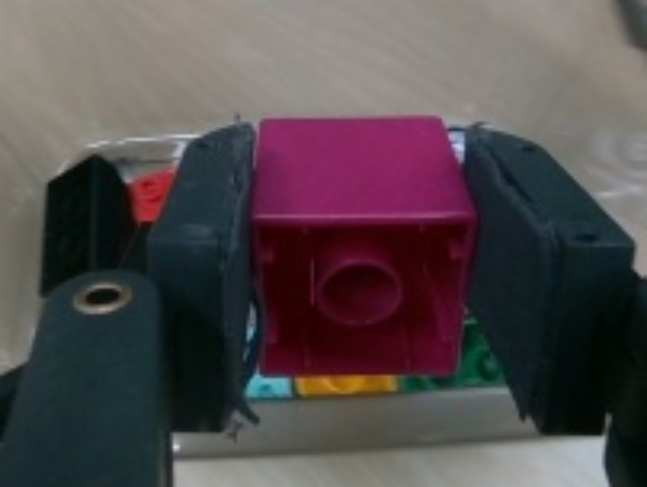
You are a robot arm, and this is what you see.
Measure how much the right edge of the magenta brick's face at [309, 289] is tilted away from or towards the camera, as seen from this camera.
1 degree away

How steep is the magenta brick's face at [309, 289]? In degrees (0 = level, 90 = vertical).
53 degrees

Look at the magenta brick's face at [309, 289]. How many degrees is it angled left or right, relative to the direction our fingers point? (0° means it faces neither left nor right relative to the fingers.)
0 degrees

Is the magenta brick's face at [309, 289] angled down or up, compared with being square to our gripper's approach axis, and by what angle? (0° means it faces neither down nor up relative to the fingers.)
4 degrees down

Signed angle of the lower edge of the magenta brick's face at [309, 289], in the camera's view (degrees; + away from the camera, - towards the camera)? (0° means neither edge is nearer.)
34

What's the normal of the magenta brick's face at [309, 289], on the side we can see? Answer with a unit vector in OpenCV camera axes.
(0.04, 0.51, -0.86)

